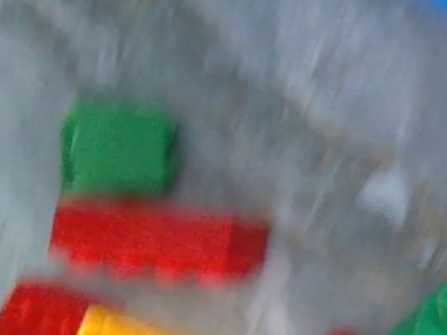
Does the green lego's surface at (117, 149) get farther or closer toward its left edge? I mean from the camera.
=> Closer
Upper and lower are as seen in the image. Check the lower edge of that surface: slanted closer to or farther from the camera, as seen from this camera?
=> Closer to the camera
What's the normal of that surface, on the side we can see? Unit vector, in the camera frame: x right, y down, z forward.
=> [0.34, -0.16, -0.93]
